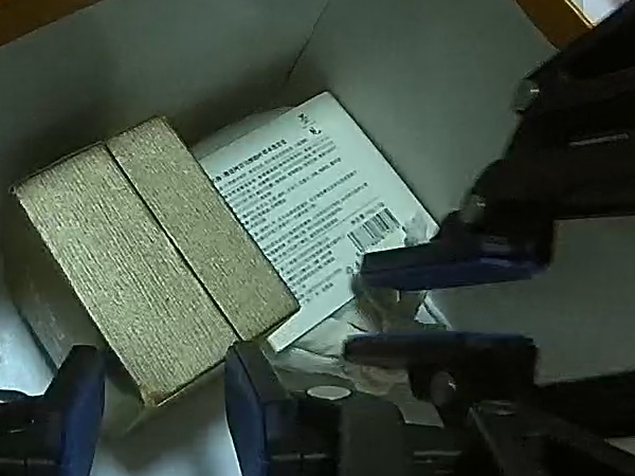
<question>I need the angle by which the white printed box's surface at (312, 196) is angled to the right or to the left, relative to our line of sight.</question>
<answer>22 degrees right</answer>
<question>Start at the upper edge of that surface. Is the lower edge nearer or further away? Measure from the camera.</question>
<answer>nearer</answer>
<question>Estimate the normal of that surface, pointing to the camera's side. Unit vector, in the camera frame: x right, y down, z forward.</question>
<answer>x=0.34, y=-0.40, z=-0.85</answer>
